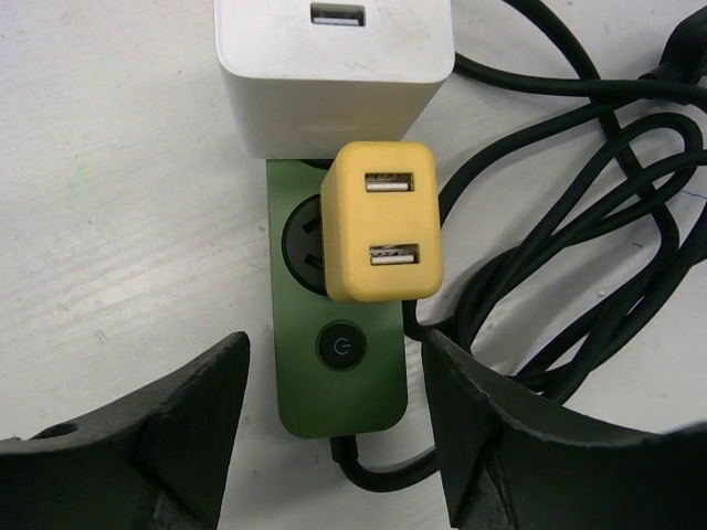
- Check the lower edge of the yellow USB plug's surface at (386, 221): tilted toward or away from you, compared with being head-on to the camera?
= toward
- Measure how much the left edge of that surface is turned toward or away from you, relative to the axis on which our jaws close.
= toward by 9 degrees
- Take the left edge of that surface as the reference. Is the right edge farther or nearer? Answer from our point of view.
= farther
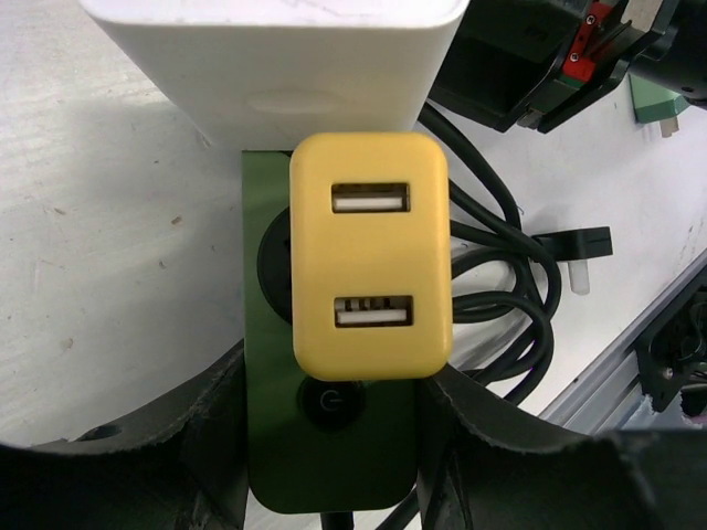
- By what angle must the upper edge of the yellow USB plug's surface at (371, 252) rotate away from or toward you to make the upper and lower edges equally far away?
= turn it toward me by 3 degrees
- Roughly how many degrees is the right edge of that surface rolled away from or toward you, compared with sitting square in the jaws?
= away by 1 degree
